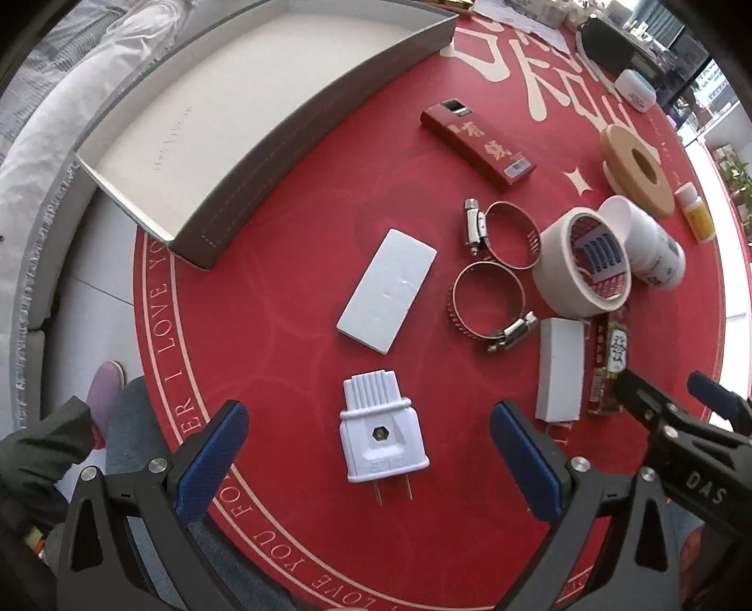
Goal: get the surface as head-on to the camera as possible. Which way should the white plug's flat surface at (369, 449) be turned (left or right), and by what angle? Turn it 1 degree left
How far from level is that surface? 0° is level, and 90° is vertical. 9 degrees
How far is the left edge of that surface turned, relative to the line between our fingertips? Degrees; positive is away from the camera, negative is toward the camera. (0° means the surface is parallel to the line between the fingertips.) 0
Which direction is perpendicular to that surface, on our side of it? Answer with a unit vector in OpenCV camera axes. x=0.03, y=-0.36, z=-0.93
